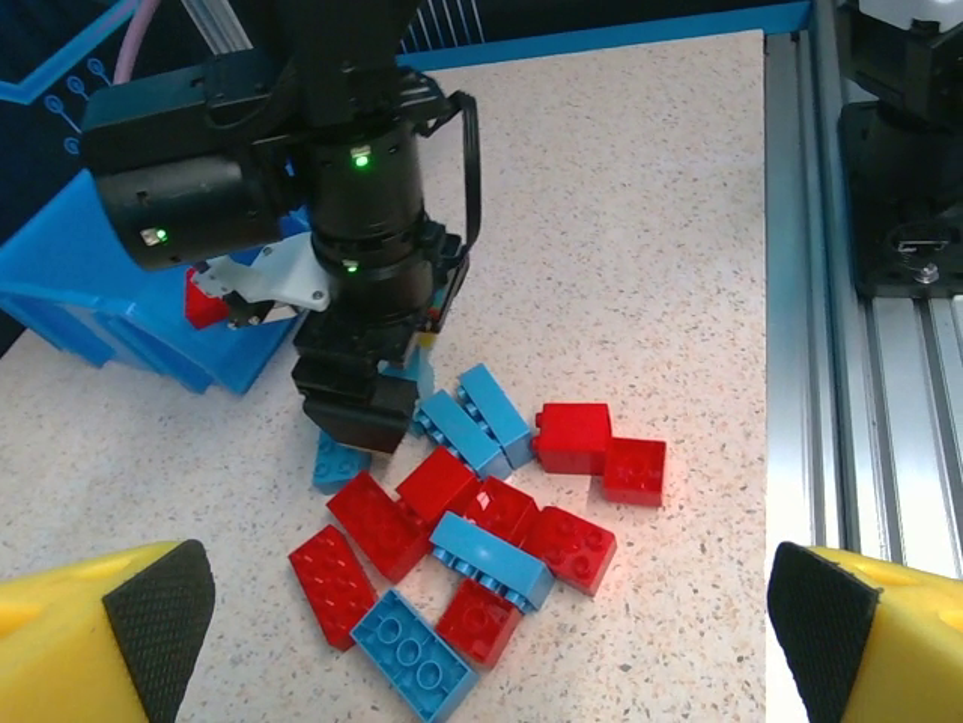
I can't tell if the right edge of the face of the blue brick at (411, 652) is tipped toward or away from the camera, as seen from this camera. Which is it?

Toward.

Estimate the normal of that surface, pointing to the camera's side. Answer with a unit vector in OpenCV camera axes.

[-0.28, -0.55, -0.78]

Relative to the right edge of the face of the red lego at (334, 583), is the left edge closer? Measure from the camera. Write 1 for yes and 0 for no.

0

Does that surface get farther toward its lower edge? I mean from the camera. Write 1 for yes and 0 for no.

0

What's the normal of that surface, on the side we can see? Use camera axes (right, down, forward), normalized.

[-0.27, -0.58, -0.77]

